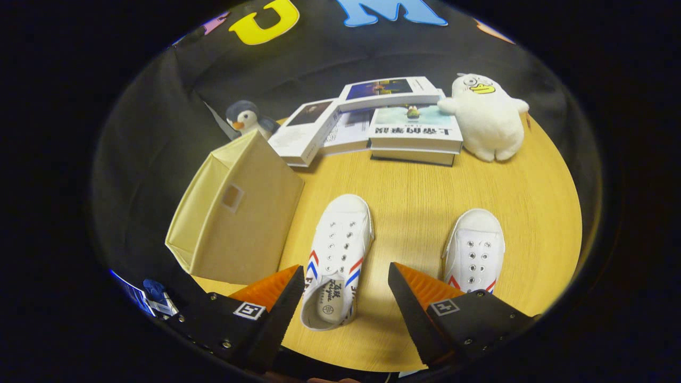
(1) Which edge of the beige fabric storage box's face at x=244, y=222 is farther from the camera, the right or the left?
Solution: right
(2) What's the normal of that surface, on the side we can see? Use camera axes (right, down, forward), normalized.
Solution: x=0.93, y=-0.01, z=-0.36
